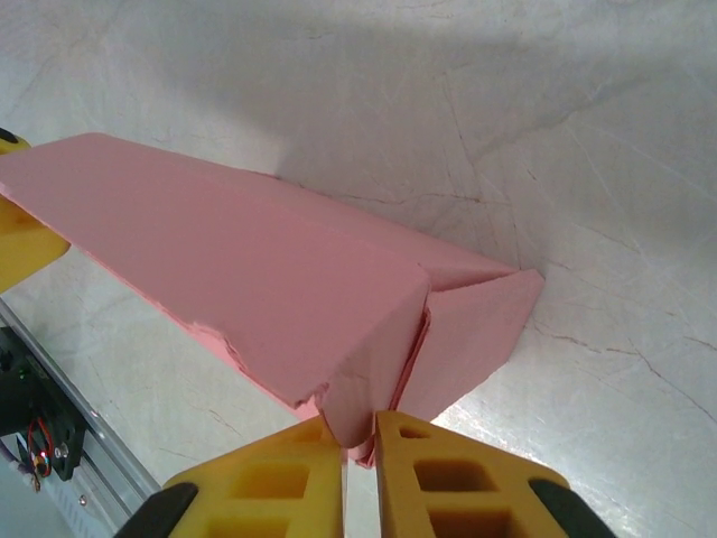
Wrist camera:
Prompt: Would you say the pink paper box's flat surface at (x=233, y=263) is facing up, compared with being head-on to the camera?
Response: Yes

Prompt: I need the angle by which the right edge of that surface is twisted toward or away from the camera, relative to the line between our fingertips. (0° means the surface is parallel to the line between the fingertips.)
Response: 0 deg

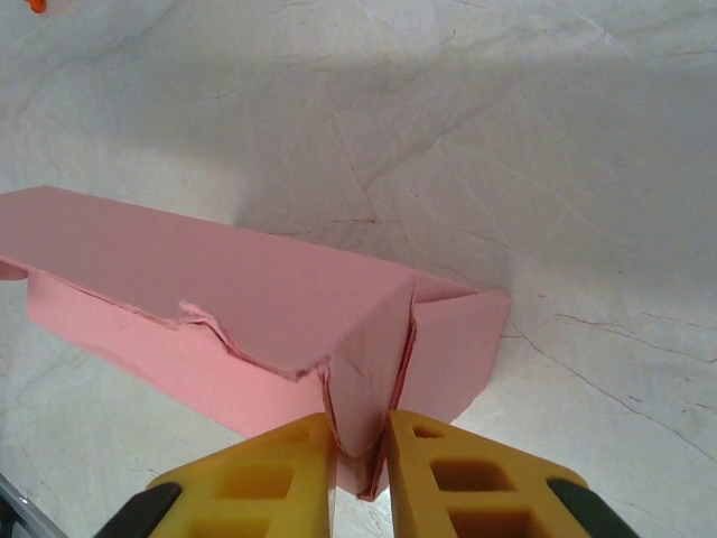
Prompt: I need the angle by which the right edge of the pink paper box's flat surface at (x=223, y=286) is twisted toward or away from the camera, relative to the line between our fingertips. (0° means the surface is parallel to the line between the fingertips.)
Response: 3 deg toward the camera

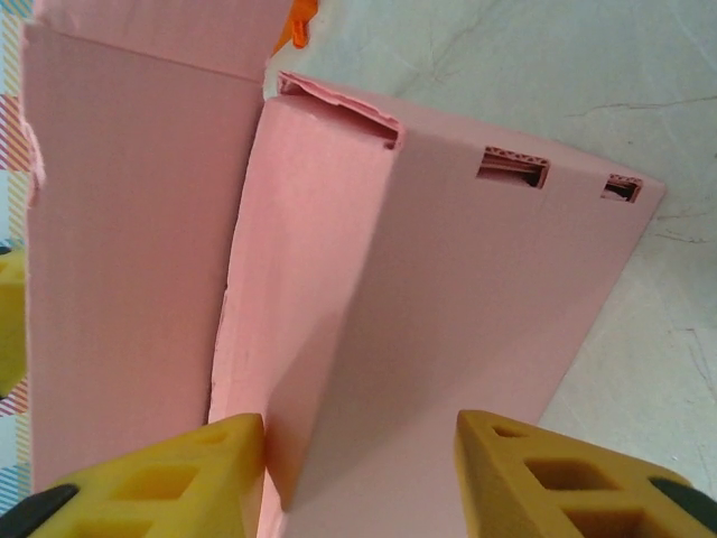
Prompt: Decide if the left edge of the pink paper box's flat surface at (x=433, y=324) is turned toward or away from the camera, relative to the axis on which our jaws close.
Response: Toward the camera

